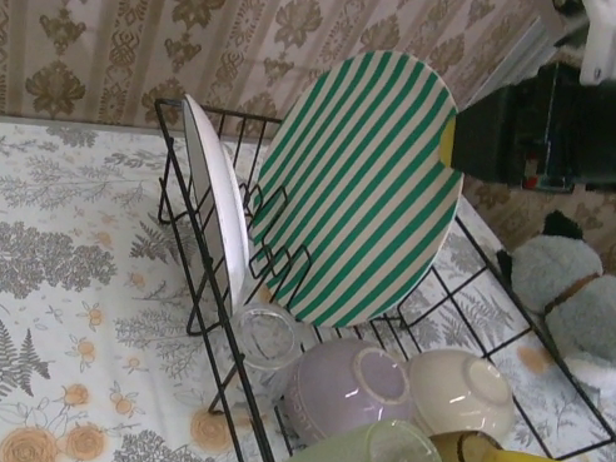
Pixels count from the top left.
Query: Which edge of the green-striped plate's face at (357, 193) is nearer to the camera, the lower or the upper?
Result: The lower edge
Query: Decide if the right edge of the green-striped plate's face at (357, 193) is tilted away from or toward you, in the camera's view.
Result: Toward me
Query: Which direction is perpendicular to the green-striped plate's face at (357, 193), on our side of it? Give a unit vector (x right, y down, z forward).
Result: x=-0.69, y=-0.12, z=-0.71
